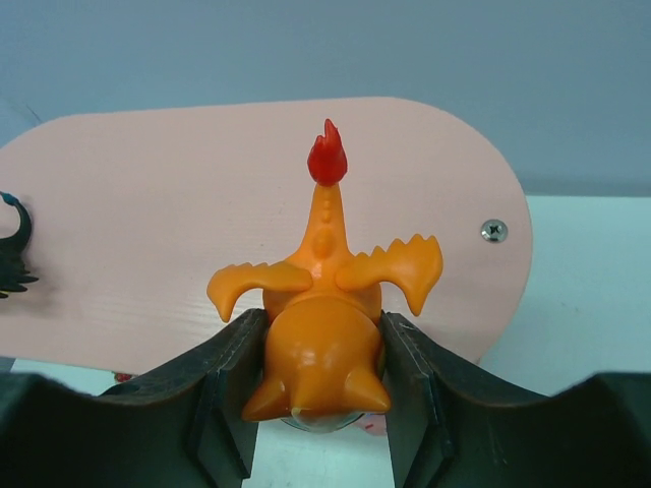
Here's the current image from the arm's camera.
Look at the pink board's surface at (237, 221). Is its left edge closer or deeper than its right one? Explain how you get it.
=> Normal (right, down, forward): x=-0.21, y=-0.36, z=-0.91
Result: deeper
